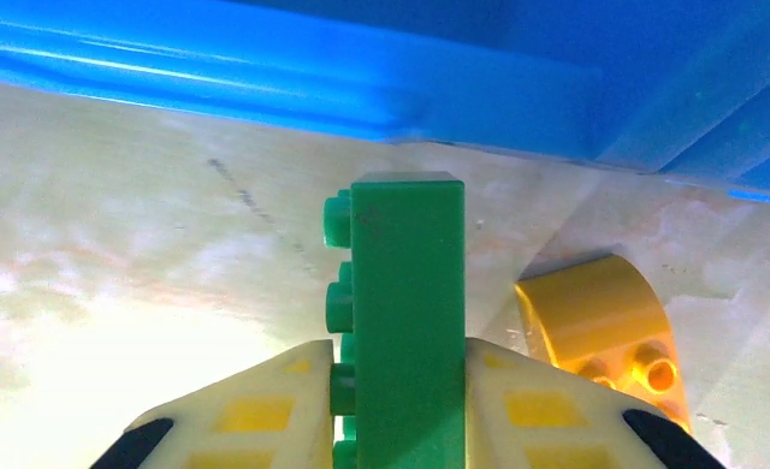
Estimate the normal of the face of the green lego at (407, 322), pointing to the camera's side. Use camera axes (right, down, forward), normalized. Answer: x=0.01, y=0.17, z=-0.99
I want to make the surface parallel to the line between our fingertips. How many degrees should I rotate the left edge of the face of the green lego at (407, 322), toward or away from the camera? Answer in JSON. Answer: {"turn": "away", "degrees": 2}
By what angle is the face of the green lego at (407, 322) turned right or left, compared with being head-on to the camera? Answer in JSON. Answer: {"direction": "right", "degrees": 4}
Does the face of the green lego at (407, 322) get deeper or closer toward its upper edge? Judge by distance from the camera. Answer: Closer.
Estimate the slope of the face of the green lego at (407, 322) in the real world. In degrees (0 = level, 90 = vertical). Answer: 5°.
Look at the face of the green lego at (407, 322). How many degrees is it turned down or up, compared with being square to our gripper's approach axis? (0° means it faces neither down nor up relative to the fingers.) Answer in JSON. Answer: {"direction": "up", "degrees": 22}
